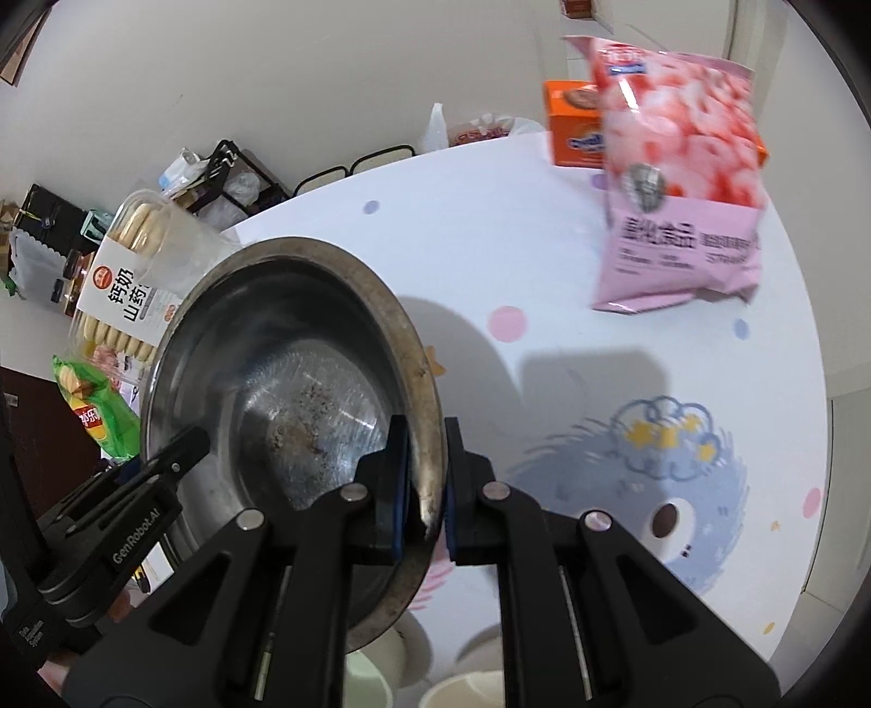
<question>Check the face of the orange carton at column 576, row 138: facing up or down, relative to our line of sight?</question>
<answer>down</answer>
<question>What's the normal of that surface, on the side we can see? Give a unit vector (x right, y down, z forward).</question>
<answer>[-0.20, 0.97, -0.14]</answer>
